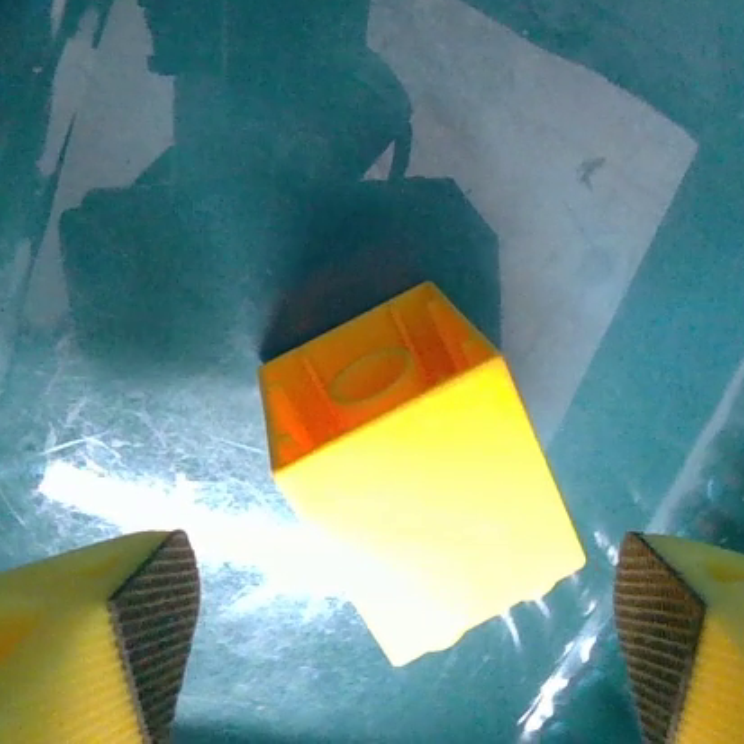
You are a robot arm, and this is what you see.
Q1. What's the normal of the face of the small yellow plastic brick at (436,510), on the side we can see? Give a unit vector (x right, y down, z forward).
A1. x=0.15, y=0.42, z=-0.90

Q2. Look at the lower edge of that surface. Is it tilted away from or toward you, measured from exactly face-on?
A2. Away.

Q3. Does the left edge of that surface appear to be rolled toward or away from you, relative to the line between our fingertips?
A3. Toward.

